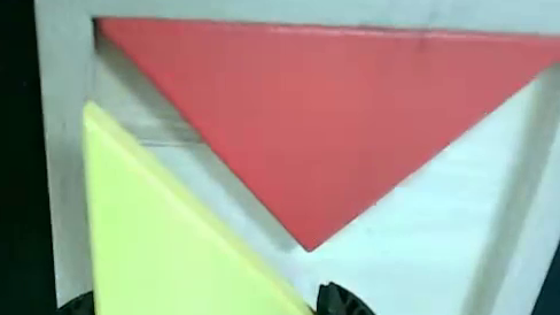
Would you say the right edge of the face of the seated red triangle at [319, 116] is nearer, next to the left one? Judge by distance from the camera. No
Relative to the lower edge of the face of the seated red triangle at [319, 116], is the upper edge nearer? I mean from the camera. Yes
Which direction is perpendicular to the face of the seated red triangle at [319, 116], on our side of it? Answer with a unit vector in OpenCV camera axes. (0.23, 0.29, -0.93)
